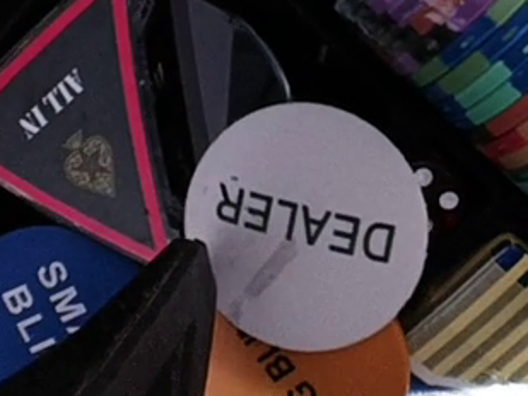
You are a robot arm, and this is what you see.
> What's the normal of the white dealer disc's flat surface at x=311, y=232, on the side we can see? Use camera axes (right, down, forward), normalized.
(-0.31, 0.17, -0.93)
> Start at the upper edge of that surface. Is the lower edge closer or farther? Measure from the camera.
farther
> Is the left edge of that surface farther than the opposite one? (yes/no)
yes
